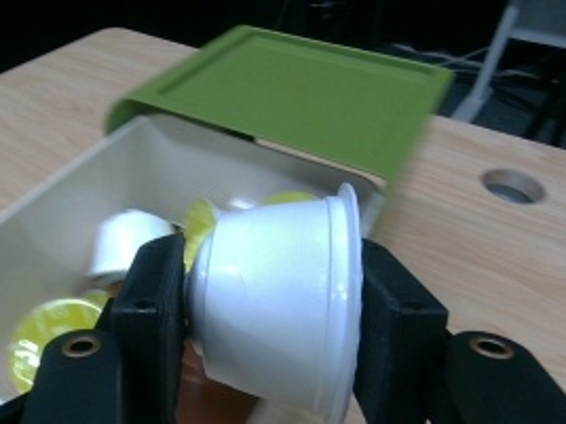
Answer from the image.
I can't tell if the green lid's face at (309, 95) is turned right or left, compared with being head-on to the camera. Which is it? right
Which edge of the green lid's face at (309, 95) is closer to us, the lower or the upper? lower
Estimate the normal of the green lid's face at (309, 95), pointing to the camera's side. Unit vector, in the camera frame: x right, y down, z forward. x=0.09, y=-0.78, z=-0.62
